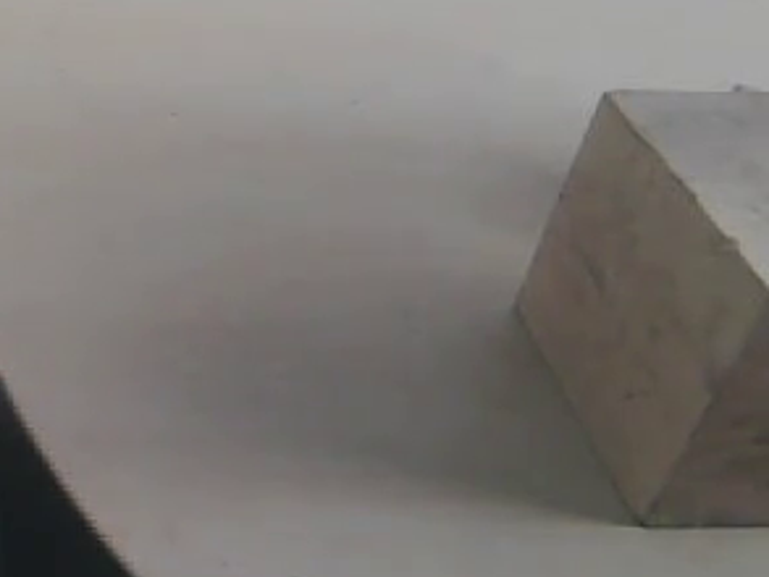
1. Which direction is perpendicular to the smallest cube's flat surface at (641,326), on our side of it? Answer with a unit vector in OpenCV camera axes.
[-0.93, 0.00, -0.37]
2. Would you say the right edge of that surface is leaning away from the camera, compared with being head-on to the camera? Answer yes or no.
no
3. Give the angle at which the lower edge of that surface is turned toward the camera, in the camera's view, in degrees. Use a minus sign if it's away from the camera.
-1
